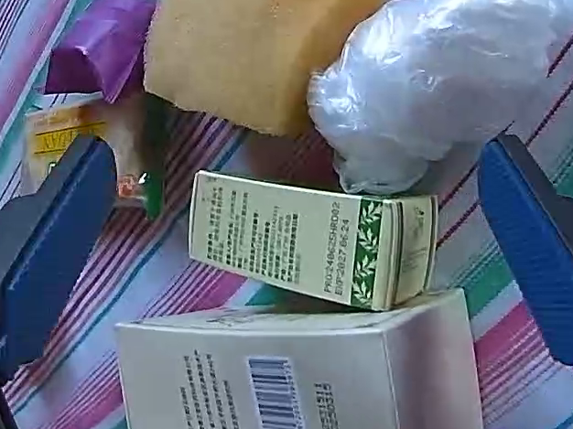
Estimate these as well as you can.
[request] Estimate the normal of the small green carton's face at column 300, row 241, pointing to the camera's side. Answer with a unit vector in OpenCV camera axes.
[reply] (-0.60, 0.06, -0.80)
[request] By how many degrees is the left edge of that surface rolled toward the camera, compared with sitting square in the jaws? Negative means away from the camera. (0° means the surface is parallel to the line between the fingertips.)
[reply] -36
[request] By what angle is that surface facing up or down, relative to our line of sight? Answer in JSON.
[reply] {"direction": "down", "degrees": 7}
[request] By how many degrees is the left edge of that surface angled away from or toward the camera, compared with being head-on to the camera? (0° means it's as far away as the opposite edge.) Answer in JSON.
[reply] {"direction": "away", "degrees": 35}
